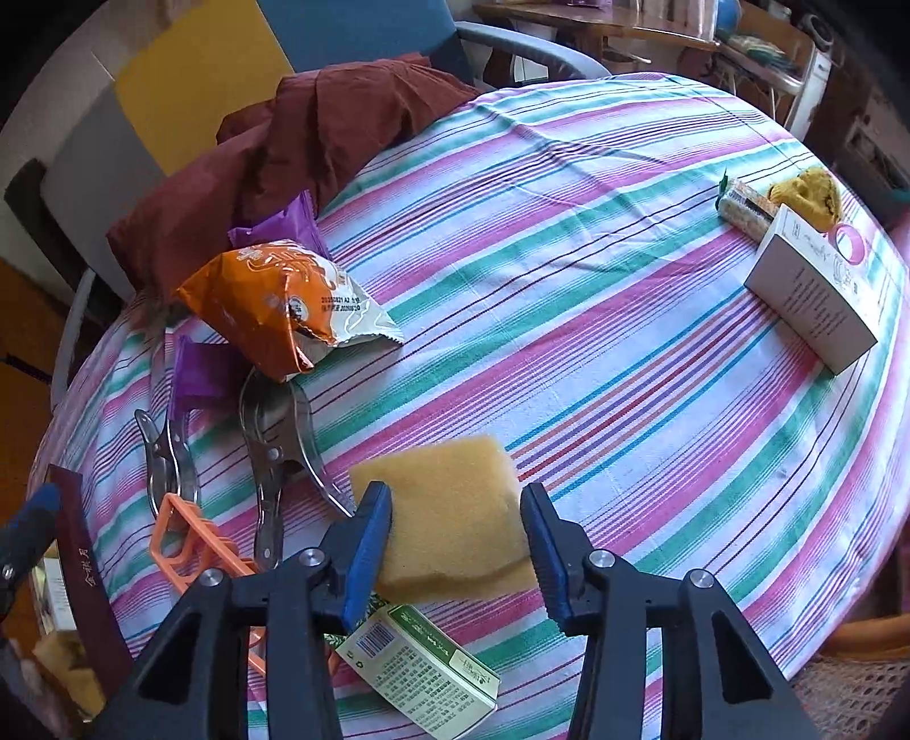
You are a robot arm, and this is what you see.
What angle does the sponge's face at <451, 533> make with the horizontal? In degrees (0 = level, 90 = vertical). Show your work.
Normal (right, down, forward): (0.00, -0.47, -0.88)
Up: (-0.18, -0.39, -0.90)
Result: 11 degrees
